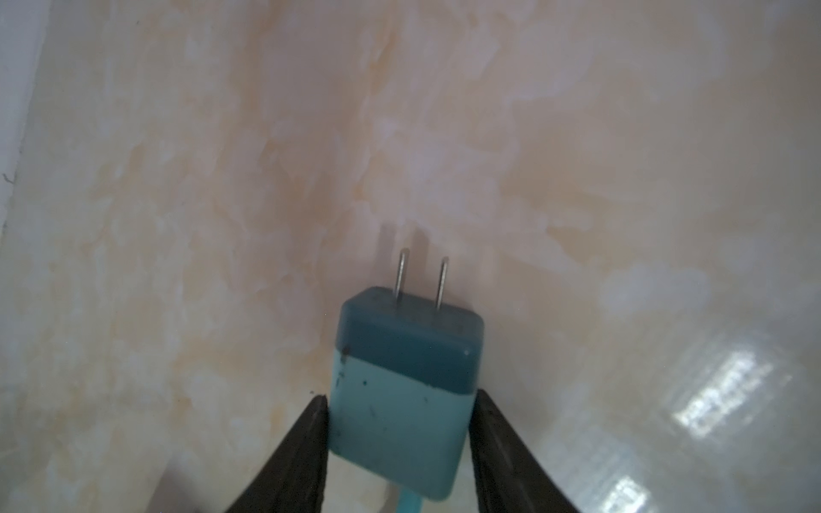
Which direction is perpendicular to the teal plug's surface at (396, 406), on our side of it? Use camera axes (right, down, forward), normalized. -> x=-0.18, y=0.13, z=-0.98
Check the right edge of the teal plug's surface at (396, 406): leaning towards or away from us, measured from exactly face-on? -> towards us
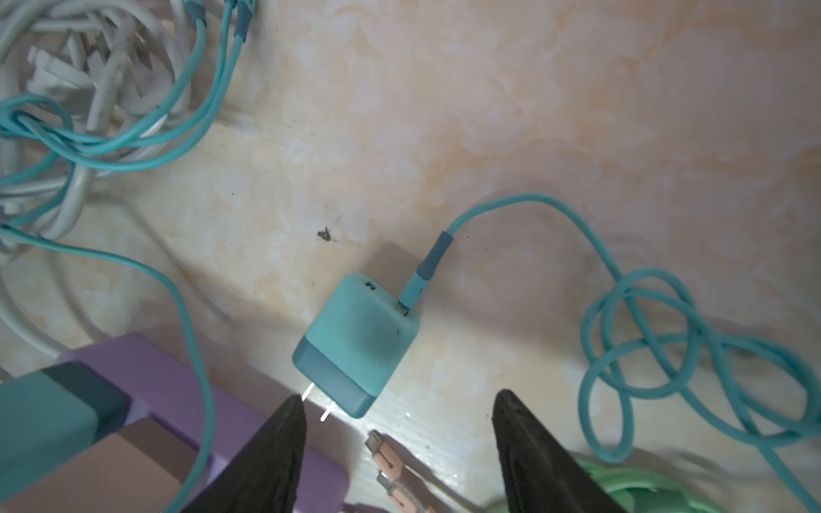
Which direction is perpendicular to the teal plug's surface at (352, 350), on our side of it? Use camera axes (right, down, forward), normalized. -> x=-0.09, y=-0.03, z=-1.00
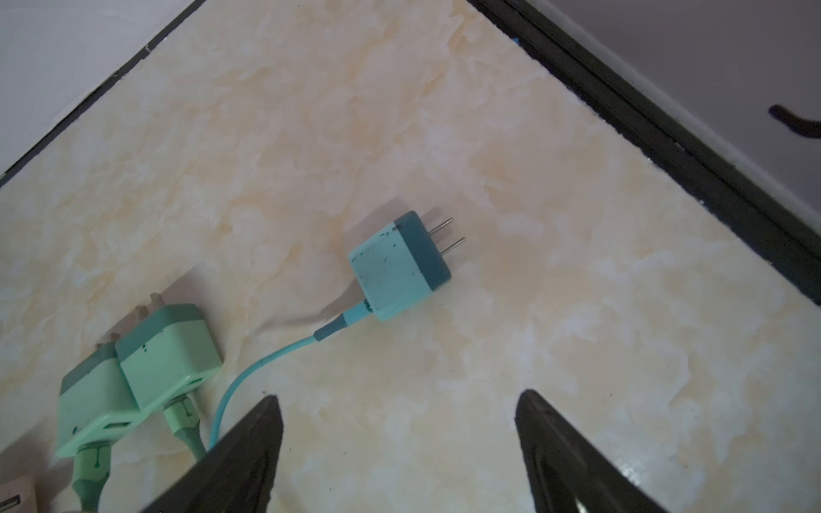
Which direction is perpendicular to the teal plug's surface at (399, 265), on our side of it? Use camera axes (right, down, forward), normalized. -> x=-0.16, y=-0.12, z=-0.98
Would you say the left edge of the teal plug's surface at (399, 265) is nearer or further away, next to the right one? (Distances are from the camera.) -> further away
